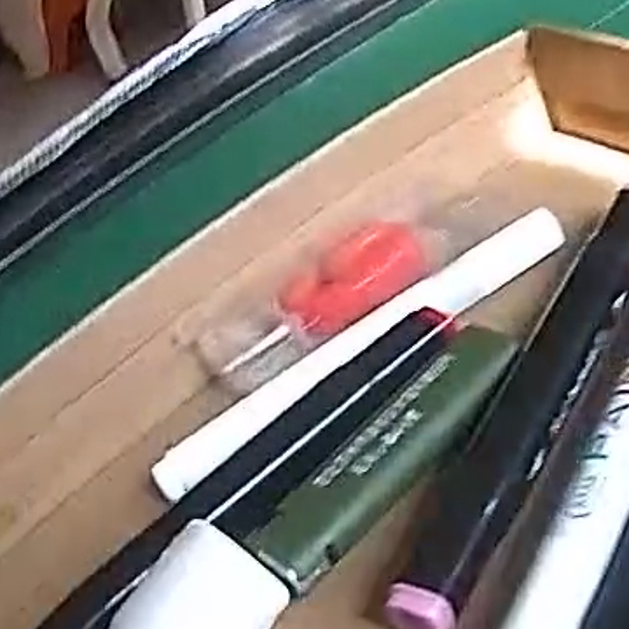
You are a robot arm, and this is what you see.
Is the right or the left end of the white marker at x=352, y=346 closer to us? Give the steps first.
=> Ends: right x=558, y=219; left x=149, y=480
Axis, left to right (right, down, forward): (0.82, -0.51, 0.25)
Result: Left
